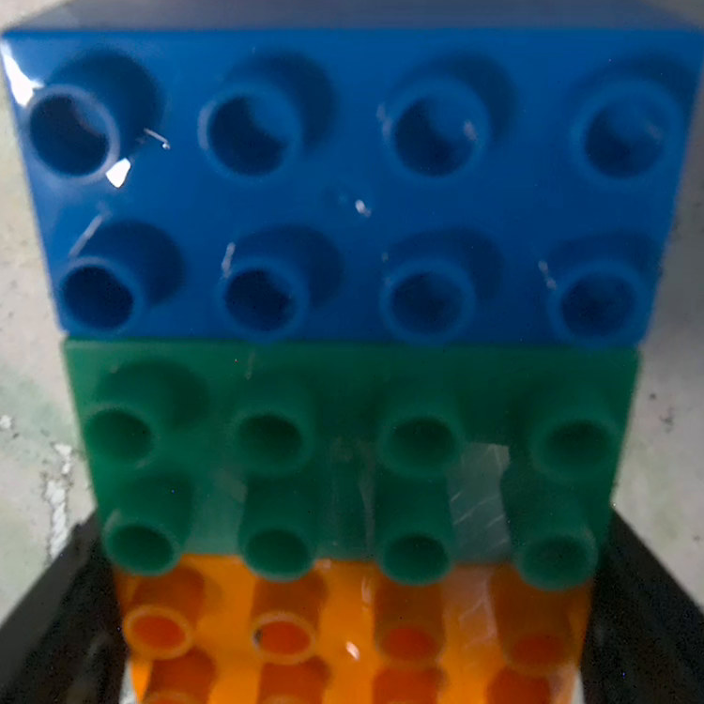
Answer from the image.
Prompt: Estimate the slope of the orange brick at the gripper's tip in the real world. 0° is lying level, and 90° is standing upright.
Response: 1 degree

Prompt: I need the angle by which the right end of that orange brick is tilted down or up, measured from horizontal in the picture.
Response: down by 1 degree

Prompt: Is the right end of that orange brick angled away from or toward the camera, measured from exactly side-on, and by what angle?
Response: toward by 4 degrees

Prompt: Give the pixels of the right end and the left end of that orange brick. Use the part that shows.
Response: column 597, row 634 and column 107, row 624

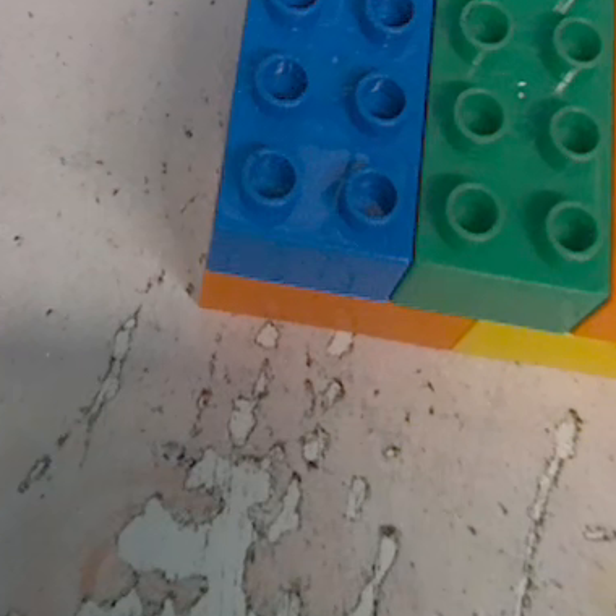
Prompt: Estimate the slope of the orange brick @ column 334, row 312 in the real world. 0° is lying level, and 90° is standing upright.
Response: 1 degree

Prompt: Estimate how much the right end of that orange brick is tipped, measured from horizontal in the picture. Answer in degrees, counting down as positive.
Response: 10

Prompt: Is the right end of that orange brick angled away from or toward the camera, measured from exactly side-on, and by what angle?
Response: away by 8 degrees

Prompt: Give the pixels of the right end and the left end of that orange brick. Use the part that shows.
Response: column 472, row 336 and column 198, row 289

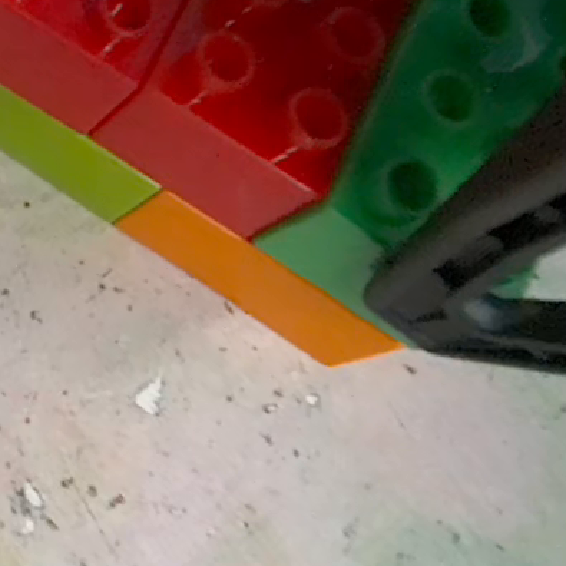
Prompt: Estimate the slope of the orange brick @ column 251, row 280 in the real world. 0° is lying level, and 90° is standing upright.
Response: 0 degrees

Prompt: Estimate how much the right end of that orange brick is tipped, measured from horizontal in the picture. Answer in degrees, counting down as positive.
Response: 34

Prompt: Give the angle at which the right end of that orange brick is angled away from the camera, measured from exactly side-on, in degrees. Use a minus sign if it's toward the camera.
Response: 21

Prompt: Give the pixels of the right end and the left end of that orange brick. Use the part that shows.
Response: column 384, row 370 and column 132, row 201

